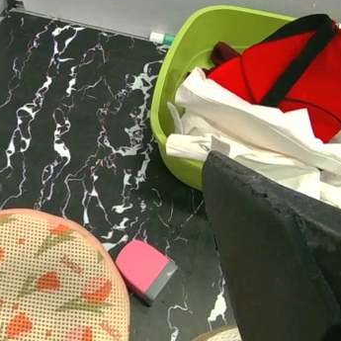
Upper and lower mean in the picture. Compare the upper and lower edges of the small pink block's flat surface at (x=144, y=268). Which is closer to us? The lower edge.
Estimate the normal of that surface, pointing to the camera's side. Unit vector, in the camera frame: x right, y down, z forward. [0.11, -0.56, -0.82]
